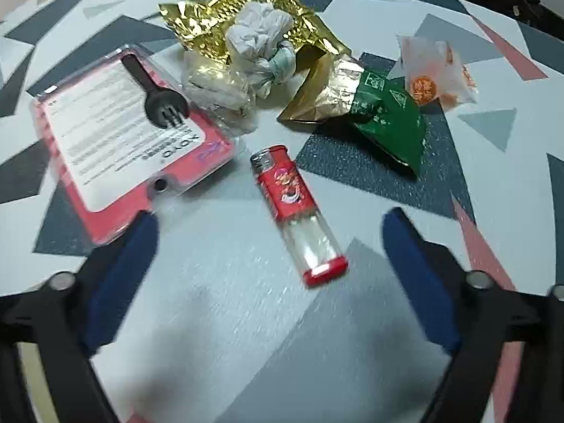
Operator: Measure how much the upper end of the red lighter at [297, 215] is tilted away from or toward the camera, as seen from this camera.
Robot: 24° away.
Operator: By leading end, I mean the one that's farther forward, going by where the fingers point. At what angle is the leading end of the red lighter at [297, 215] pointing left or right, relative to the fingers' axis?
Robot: 23° left.
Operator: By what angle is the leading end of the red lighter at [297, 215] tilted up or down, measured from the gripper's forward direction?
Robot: 34° up.
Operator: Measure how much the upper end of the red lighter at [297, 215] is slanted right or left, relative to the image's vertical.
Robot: 24° left.
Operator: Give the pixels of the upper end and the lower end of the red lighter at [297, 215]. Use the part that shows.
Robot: [268, 147] and [327, 282]
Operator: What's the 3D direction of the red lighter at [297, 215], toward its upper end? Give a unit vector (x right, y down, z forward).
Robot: [-0.35, -0.84, 0.41]
